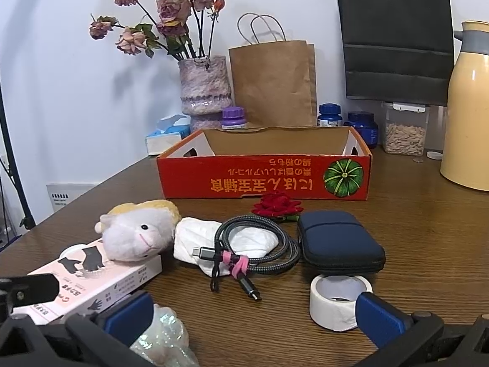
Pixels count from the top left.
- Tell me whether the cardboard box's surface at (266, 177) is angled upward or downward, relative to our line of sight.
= down
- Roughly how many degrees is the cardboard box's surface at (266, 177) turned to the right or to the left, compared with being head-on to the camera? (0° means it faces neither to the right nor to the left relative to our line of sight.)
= 8° left
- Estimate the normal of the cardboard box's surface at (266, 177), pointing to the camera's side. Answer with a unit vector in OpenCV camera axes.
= [-0.19, 0.40, -0.90]
